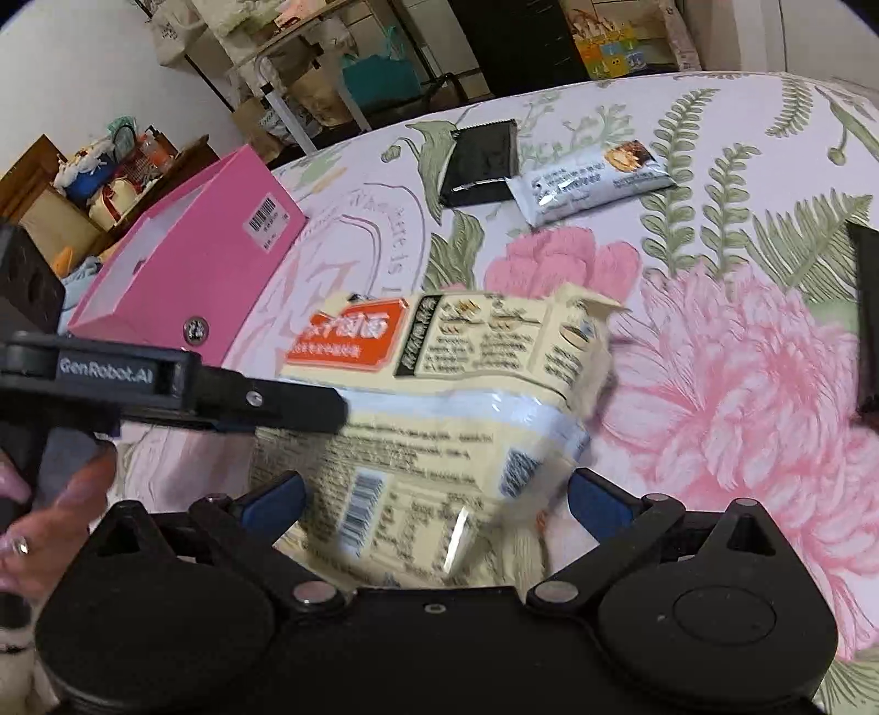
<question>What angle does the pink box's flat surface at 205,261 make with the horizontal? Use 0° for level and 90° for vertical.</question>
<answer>88 degrees.</answer>
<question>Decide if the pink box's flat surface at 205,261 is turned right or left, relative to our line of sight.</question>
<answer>Right.</answer>
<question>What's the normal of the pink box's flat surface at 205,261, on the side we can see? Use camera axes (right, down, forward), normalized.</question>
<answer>[0.87, 0.06, -0.49]</answer>
